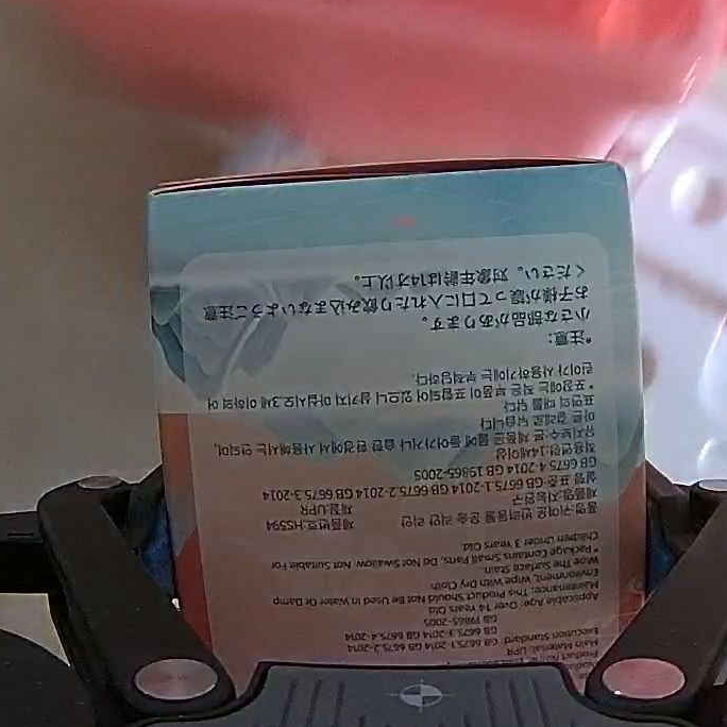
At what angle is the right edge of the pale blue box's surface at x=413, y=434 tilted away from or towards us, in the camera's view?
Towards by 1°
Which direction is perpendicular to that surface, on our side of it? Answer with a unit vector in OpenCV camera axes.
x=-0.08, y=0.07, z=-0.99
